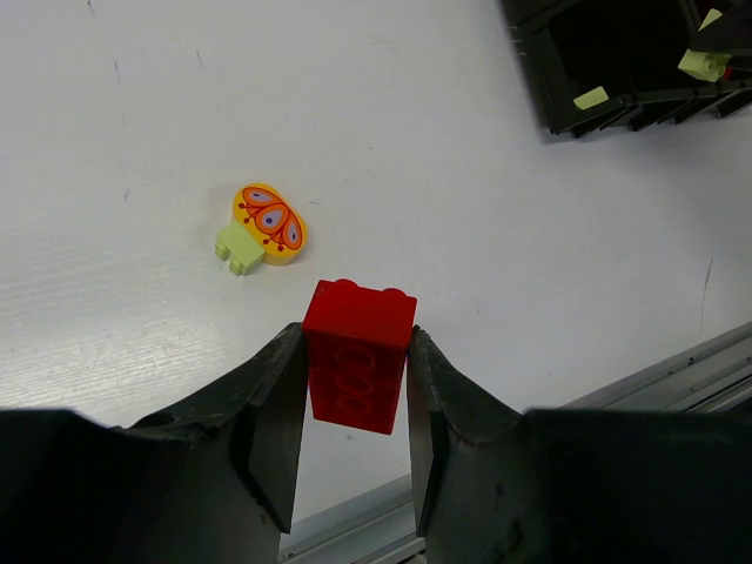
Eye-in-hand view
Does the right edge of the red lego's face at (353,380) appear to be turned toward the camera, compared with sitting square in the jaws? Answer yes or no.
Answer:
yes
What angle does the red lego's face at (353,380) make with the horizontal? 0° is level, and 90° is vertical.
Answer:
65 degrees
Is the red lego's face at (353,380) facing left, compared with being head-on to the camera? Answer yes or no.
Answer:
yes
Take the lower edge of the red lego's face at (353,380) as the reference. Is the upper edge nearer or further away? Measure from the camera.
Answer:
nearer
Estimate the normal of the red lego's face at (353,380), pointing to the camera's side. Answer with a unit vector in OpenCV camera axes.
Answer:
[-0.17, 0.74, -0.65]
